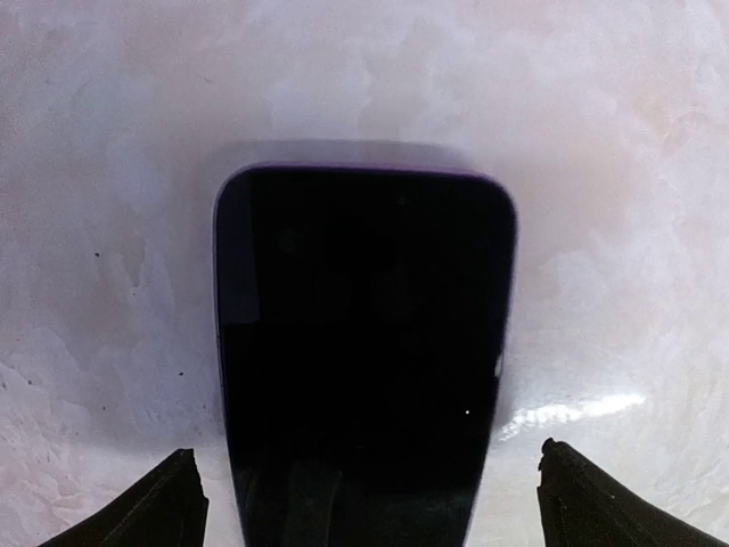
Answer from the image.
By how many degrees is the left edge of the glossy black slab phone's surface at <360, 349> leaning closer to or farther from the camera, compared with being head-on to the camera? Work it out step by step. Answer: Normal (right, down, forward): x=0.03, y=0.17, z=-0.99
Result: Closer by 1 degree.
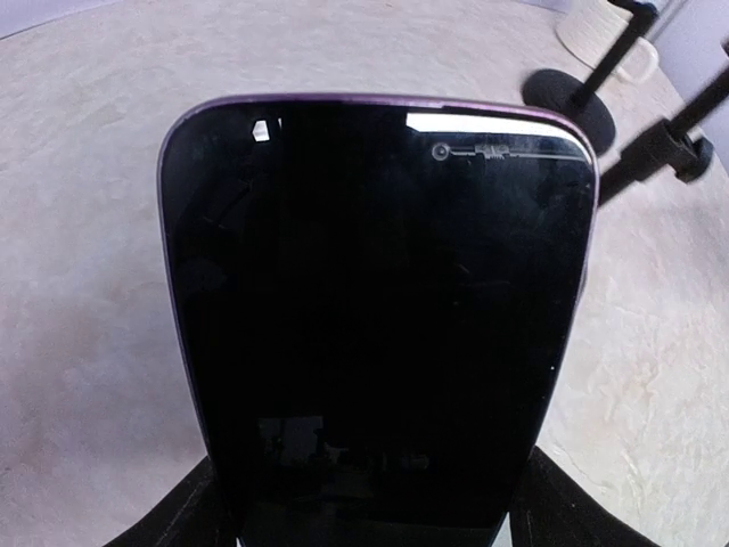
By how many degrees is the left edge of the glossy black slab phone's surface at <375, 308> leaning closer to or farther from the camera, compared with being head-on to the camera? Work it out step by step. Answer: Normal (right, down, forward): x=0.04, y=0.31, z=-0.95
Result: Closer by 4 degrees.
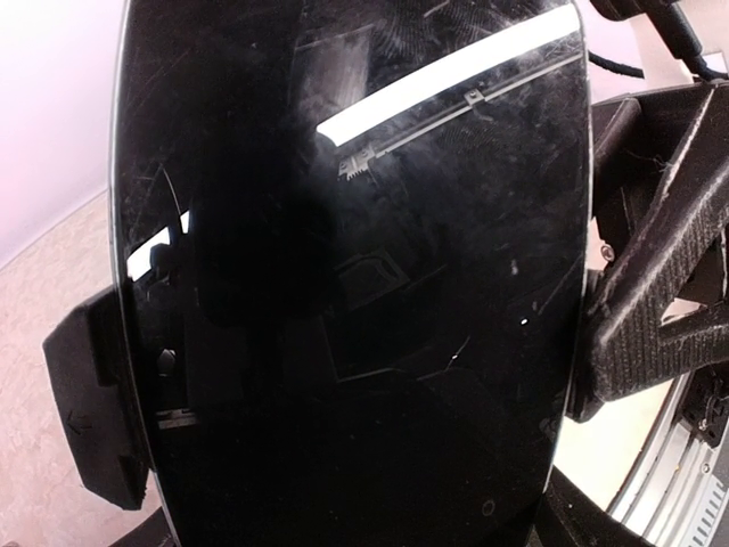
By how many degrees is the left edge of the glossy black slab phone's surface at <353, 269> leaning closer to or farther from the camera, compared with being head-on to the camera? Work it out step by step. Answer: Normal (right, down, forward): x=0.16, y=0.16, z=-0.97
Result: Closer by 8 degrees.
